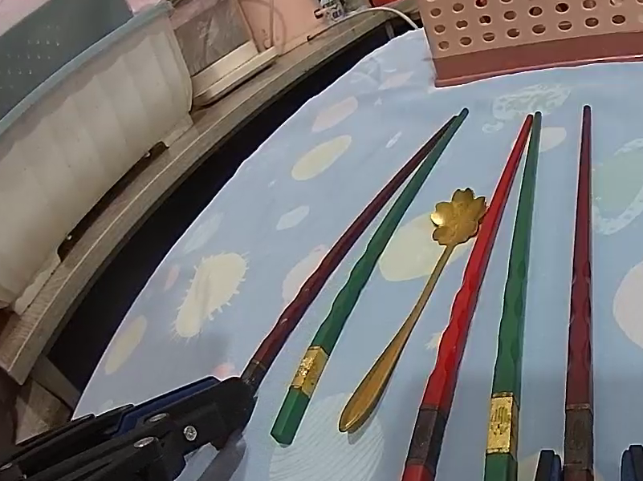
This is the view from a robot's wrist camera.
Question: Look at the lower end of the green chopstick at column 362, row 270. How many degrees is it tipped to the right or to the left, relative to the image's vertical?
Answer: 30° to the left

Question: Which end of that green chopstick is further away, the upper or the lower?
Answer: the upper end

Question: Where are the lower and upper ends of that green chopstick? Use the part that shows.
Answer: column 278, row 442 and column 467, row 109

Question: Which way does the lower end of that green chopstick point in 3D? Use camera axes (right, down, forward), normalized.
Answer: [-0.45, 0.64, -0.62]

